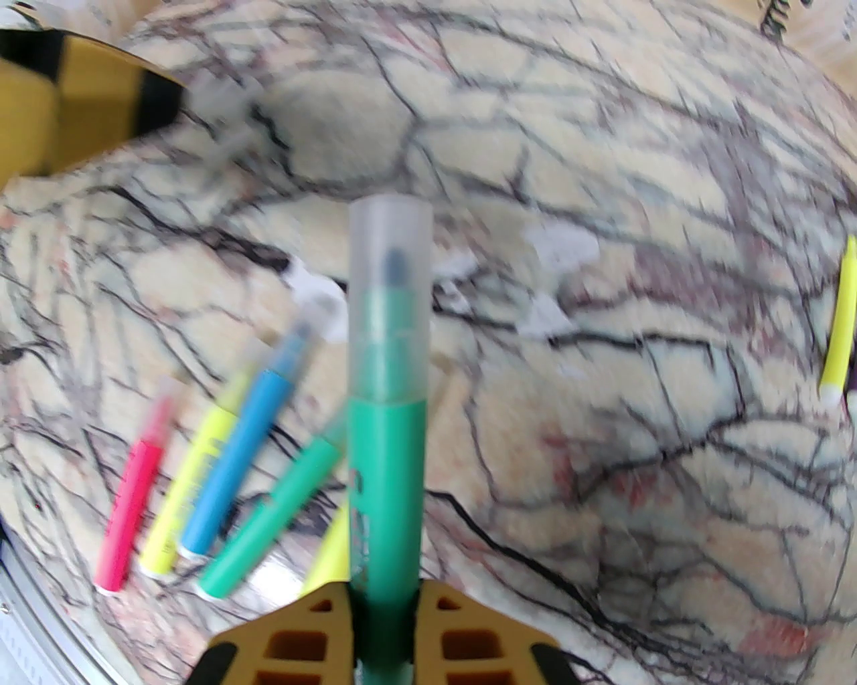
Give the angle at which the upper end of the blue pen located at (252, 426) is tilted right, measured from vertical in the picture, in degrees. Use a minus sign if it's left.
28

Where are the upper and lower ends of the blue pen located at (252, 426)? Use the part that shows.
(325, 294) and (187, 558)

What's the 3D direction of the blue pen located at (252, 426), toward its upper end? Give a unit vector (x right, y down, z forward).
(0.43, -0.86, 0.27)

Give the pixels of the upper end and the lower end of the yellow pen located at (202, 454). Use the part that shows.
(268, 333) and (146, 575)

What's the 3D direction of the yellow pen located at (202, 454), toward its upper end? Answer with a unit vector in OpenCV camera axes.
(0.45, -0.86, 0.24)

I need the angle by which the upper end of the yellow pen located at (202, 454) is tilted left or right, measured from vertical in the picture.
Right by 27 deg

